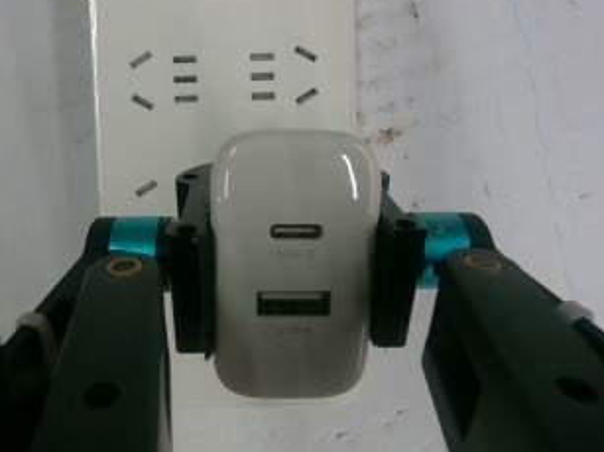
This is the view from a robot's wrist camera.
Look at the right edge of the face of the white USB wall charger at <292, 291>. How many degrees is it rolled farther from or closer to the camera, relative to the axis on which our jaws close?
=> 1° closer
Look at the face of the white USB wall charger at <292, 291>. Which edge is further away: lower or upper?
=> lower
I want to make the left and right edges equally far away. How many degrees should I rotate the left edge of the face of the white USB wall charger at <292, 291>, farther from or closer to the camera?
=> turn it 5° farther from the camera
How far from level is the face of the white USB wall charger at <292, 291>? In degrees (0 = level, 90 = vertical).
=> 6°
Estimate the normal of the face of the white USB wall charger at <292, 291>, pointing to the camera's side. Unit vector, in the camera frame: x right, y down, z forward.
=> x=0.12, y=0.18, z=-0.98
